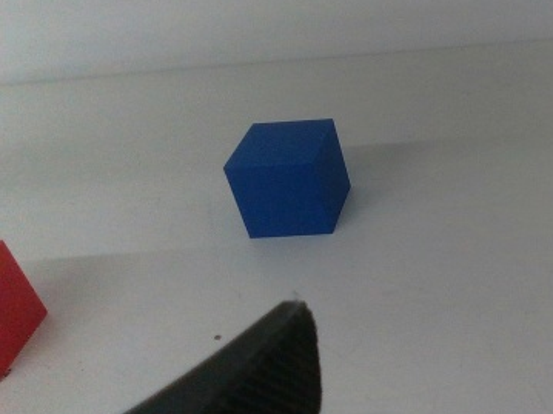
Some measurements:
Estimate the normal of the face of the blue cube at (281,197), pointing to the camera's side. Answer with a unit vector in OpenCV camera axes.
[-0.24, 0.63, -0.74]
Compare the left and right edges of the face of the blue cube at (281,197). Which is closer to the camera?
The right edge.
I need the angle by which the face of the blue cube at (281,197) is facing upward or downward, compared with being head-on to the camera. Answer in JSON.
{"direction": "down", "degrees": 40}
